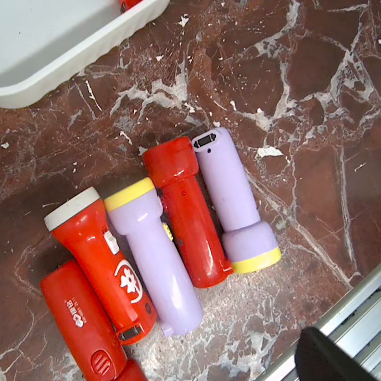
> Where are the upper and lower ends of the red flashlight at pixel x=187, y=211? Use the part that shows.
x=164, y=143 and x=213, y=285
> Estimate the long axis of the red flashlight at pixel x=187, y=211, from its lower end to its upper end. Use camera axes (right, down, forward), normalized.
(-0.34, -0.94, -0.08)
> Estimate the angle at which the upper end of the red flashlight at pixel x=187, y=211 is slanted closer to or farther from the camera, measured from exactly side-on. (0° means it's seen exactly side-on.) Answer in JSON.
{"direction": "closer", "degrees": 8}
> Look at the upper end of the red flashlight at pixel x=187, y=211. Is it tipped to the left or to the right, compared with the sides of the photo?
Left
